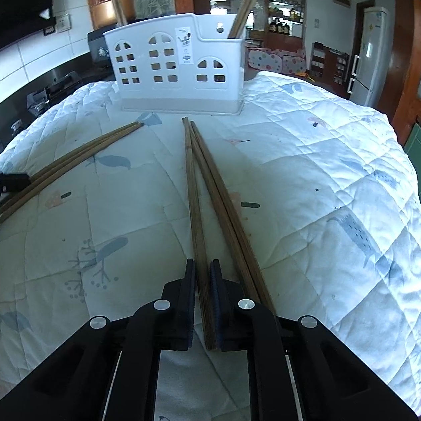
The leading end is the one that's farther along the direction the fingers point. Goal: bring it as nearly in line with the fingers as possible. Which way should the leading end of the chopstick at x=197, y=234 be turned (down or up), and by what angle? turn it 37 degrees down
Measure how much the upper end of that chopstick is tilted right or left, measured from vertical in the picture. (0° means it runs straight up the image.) 6 degrees left
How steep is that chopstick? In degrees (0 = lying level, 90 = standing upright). 1 degree
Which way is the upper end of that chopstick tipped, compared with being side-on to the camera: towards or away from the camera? away from the camera
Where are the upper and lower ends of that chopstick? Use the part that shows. x=185, y=117 and x=211, y=349
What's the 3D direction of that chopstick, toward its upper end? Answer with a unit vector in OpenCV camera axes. (-0.13, -0.77, 0.62)
